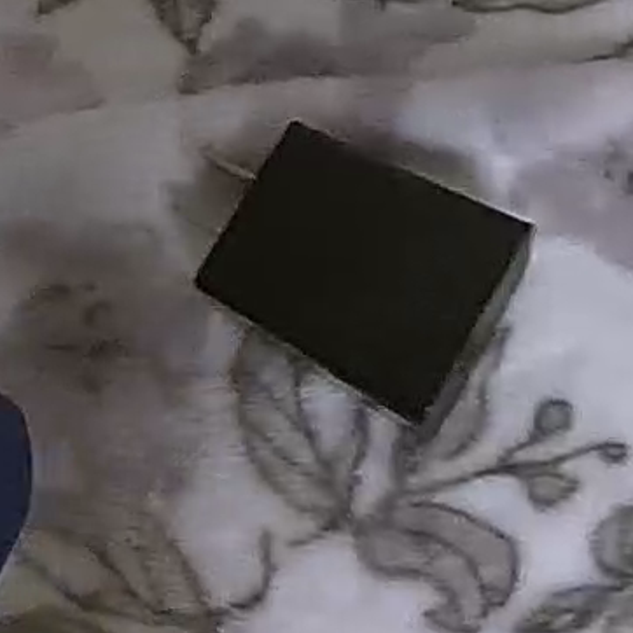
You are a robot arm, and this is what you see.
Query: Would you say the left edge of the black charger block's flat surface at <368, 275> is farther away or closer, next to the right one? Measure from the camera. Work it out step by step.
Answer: Normal (right, down, forward): (-0.21, -0.24, -0.95)
Result: Farther away
